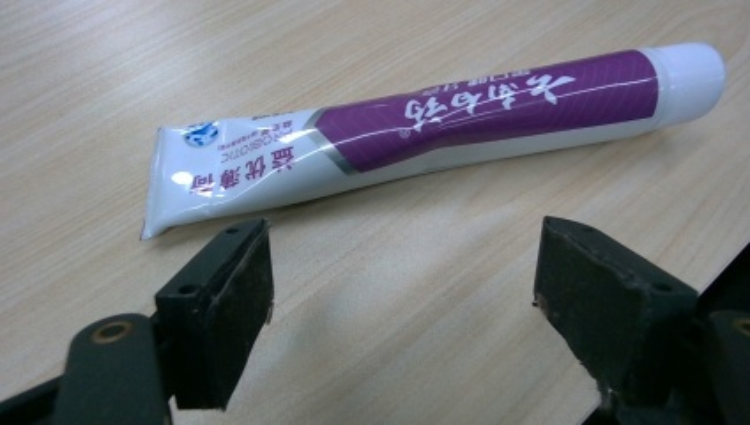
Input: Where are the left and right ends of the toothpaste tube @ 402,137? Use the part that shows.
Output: 128,192 and 724,74
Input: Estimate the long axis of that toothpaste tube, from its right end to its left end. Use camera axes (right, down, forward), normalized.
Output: (-0.98, 0.18, 0.07)
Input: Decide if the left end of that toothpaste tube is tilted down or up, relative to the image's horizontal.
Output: Down
